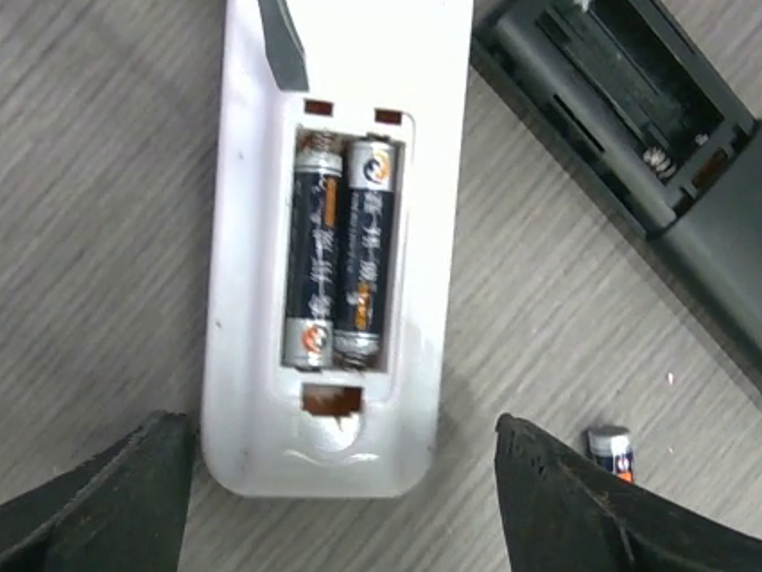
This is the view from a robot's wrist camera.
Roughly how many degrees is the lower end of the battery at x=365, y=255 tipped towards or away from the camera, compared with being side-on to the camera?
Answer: 1 degree away
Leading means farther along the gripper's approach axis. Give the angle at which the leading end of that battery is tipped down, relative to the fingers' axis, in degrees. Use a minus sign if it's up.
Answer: -48
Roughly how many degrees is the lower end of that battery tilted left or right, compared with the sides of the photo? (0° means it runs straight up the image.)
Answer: 6 degrees left
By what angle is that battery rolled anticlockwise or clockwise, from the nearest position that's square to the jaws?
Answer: 8 degrees clockwise
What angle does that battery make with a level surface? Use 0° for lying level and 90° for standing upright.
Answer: 3 degrees
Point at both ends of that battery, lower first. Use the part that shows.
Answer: x=354, y=367 and x=377, y=139
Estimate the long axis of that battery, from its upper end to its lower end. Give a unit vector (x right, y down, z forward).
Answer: (-0.11, 0.99, 0.06)
